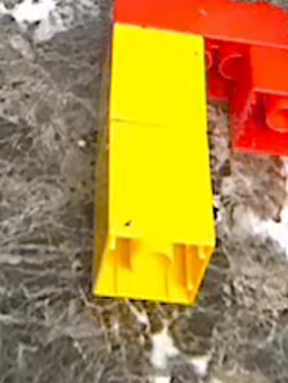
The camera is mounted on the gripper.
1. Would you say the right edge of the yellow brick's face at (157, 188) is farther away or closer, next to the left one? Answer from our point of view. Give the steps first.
Normal (right, down, forward): x=0.19, y=-0.57, z=-0.80
Result: Farther away.
